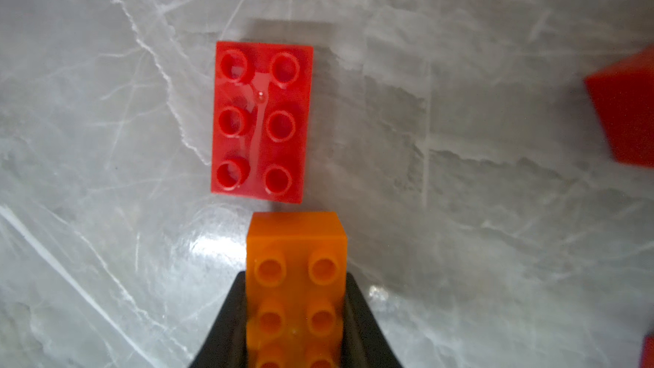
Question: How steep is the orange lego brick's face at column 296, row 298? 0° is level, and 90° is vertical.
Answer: 5°

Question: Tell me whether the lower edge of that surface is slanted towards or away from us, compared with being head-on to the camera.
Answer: away from us

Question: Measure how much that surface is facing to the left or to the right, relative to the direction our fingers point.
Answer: 2° to the left

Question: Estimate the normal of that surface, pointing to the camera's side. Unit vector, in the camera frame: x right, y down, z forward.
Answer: (0.09, 0.22, -0.97)

